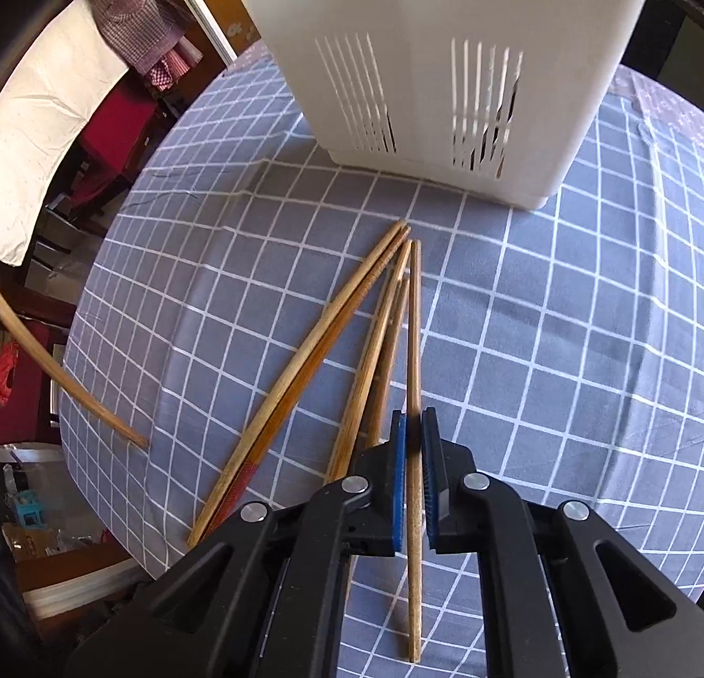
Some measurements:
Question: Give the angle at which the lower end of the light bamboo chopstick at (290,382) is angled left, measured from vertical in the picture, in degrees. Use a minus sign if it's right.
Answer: 34

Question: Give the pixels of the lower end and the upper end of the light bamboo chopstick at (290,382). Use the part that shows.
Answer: (192,548) and (408,224)

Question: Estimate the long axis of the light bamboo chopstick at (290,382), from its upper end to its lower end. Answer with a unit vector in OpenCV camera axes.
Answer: (-0.58, 0.81, 0.00)

